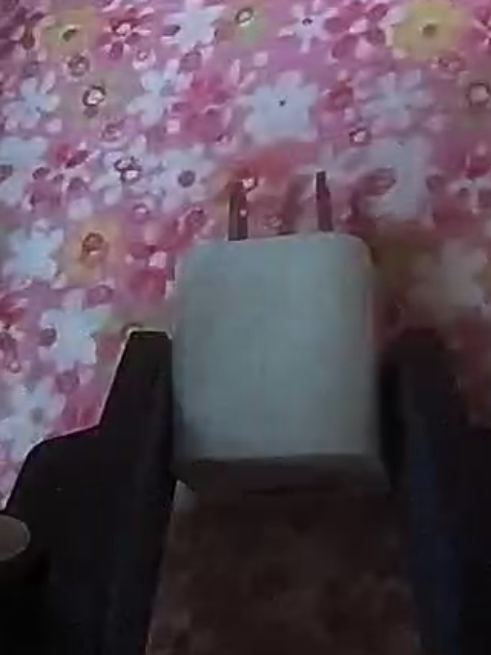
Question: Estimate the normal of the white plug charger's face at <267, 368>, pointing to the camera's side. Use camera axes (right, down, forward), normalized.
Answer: [-0.17, -0.36, -0.92]

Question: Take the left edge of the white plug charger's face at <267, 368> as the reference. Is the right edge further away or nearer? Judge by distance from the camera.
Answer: nearer

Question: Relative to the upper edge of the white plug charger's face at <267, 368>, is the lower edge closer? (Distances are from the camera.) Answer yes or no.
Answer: yes

